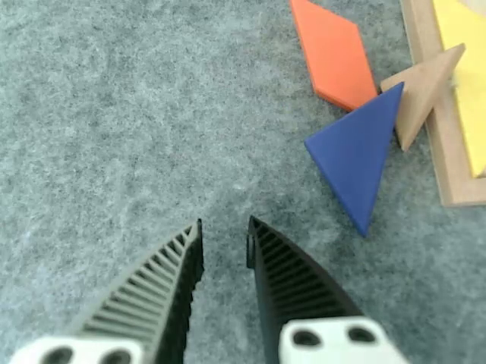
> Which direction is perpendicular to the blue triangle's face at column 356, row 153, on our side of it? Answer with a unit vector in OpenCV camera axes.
(-0.18, -0.06, -0.98)
